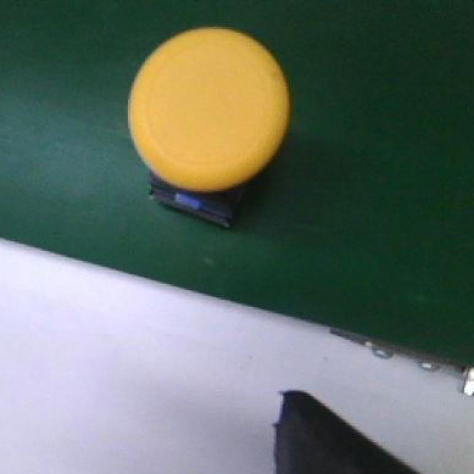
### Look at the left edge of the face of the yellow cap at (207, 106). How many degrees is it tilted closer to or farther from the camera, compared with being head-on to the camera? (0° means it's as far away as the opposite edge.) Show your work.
Normal (right, down, forward): (0.04, -0.06, -1.00)
Result: 0 deg

